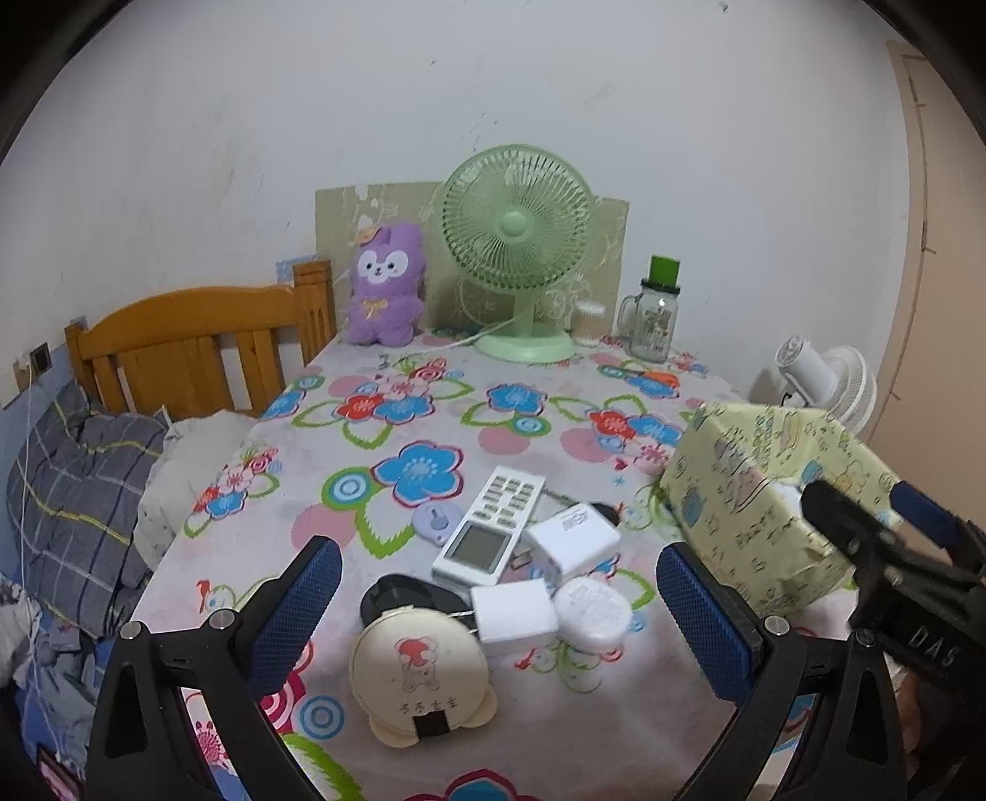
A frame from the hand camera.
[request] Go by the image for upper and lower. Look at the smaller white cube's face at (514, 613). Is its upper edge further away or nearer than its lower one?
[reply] further away
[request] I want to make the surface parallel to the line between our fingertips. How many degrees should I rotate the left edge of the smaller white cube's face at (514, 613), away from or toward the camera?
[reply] turn it away from the camera by 4°
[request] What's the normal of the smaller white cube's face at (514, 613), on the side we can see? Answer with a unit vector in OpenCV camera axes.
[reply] [0.07, -0.85, -0.52]
